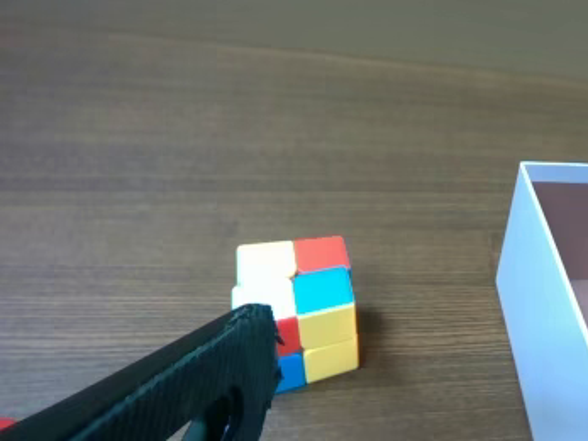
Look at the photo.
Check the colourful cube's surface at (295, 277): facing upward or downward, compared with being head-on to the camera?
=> Up.
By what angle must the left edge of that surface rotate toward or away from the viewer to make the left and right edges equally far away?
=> Turn it 3 degrees toward the viewer.
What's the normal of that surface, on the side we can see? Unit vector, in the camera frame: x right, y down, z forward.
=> x=-0.03, y=-0.69, z=-0.73
